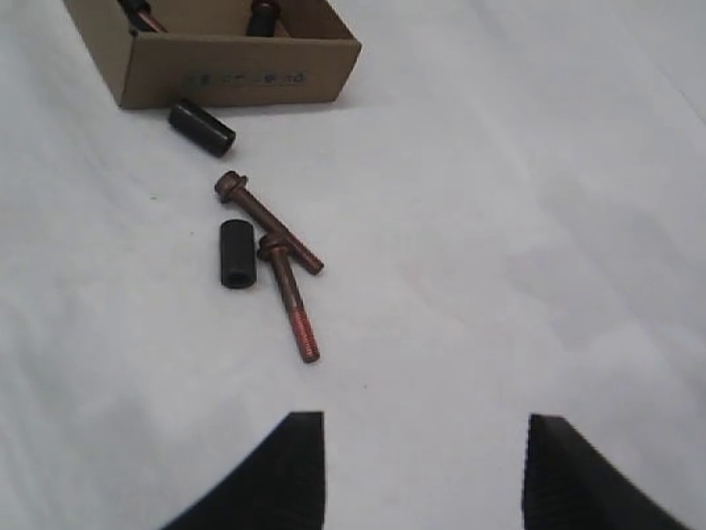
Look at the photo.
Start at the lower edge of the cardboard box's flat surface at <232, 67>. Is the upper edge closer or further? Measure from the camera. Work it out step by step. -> Normal (right, down, forward): x=0.47, y=0.81, z=-0.35
Result: closer
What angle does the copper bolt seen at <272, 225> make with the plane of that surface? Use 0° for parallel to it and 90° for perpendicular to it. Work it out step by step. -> Ends: right <321, 270>; left <221, 177>
Axis, left to right (right, down, forward): x=0.73, y=0.68, z=-0.08
Other normal: x=0.47, y=0.81, z=-0.35
Result: 67°
